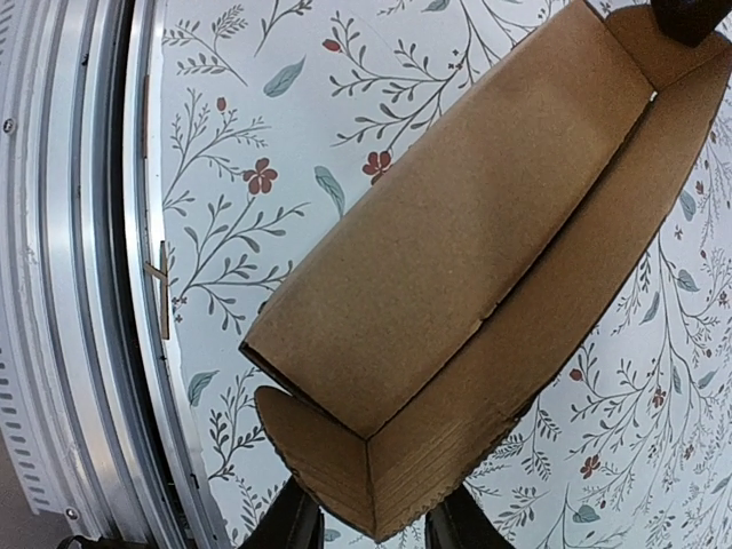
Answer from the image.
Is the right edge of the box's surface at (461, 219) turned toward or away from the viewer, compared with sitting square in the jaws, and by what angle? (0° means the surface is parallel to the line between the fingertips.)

4° away from the viewer

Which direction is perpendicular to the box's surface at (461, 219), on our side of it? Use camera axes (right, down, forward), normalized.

[0.05, 0.04, -1.00]

